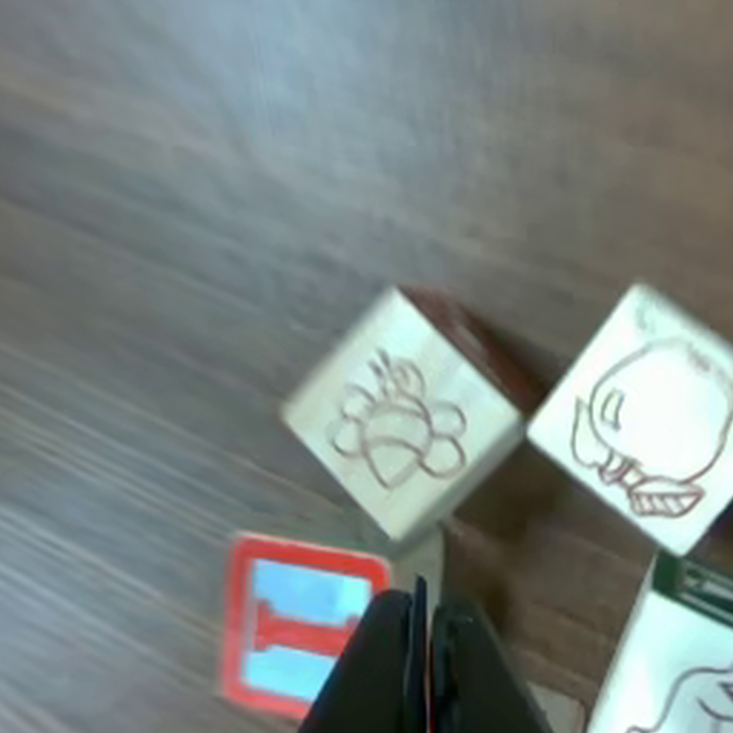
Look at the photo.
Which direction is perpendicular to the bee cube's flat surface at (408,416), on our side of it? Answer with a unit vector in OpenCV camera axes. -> (-0.36, 0.04, -0.93)
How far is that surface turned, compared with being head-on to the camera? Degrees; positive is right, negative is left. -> -19
